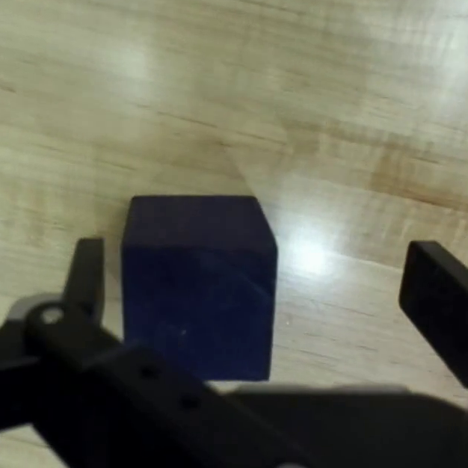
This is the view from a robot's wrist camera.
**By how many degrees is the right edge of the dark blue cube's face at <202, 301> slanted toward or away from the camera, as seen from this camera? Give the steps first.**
Normal (right, down, forward): x=0.07, y=0.32, z=-0.94
Result: 1 deg away

